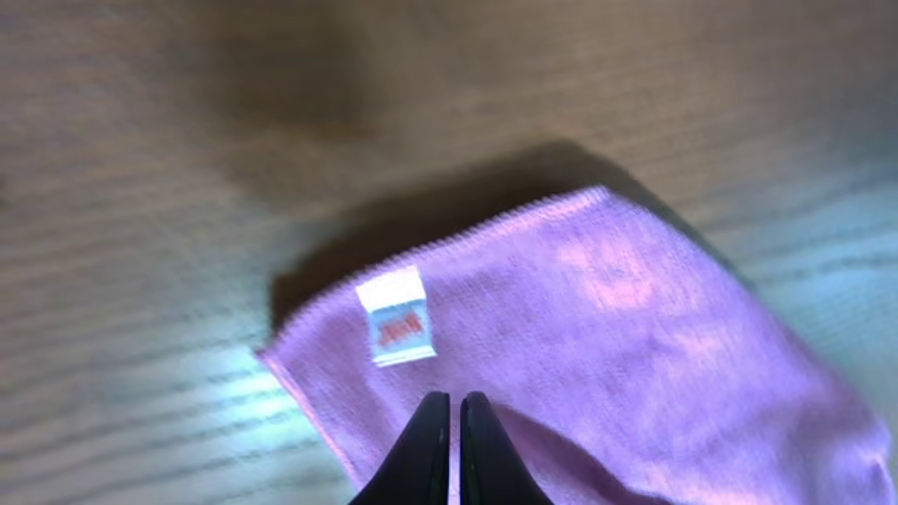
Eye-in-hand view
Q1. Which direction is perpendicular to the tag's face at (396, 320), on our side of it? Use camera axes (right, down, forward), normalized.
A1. x=0.25, y=0.20, z=-0.95

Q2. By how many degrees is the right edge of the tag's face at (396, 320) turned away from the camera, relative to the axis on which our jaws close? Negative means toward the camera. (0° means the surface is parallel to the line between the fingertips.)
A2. 15

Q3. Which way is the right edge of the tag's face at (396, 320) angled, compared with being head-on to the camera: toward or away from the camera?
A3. Away from the camera

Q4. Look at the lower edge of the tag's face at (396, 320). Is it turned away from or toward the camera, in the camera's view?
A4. Away from the camera

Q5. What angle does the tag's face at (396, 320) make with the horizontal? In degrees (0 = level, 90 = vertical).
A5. 4°

